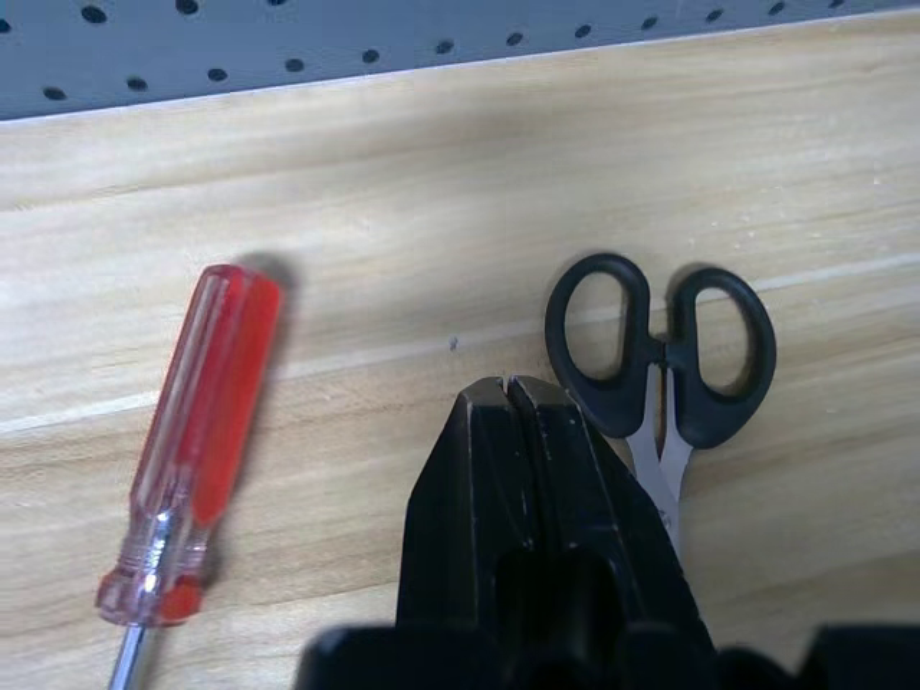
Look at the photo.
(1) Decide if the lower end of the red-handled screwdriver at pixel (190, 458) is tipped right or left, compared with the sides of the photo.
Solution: left
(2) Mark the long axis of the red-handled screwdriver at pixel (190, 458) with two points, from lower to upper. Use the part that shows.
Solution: (128, 689) and (242, 267)
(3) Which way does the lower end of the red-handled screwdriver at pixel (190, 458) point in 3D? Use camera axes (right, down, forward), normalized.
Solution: (-0.15, 0.95, -0.27)
